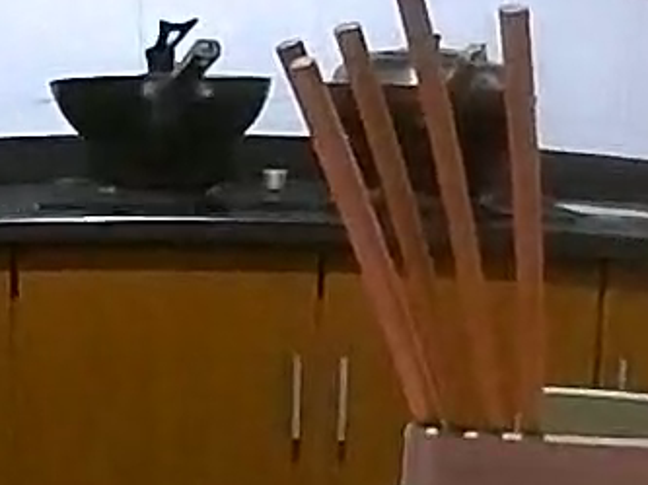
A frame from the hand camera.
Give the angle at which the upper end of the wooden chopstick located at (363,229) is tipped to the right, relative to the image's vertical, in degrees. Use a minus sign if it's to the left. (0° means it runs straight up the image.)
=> -20
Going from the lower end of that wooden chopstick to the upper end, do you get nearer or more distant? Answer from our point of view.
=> Nearer.
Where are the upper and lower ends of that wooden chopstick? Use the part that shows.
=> (292,41) and (427,421)
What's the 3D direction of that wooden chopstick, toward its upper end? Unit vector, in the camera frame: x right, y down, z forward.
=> x=-0.31, y=-0.85, z=-0.43
